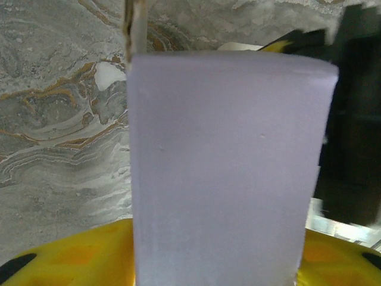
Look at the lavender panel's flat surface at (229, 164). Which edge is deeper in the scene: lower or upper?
Lower
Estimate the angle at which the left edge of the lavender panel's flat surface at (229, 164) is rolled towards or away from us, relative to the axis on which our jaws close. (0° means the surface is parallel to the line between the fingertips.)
0°
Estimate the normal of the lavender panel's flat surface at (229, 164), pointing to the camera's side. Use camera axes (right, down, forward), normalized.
x=-0.02, y=0.27, z=-0.96
